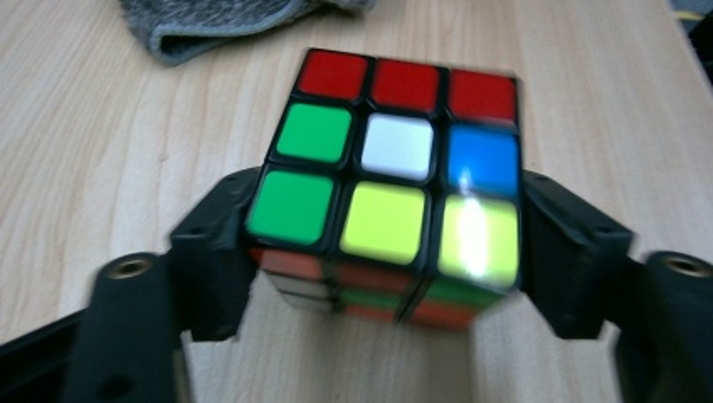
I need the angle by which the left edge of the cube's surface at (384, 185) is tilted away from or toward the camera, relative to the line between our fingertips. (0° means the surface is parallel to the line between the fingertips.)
3 deg away
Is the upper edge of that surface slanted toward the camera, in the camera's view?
no
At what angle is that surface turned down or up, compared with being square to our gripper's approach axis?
43 deg up
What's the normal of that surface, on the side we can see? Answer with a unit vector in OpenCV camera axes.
[-0.05, -0.43, -0.90]
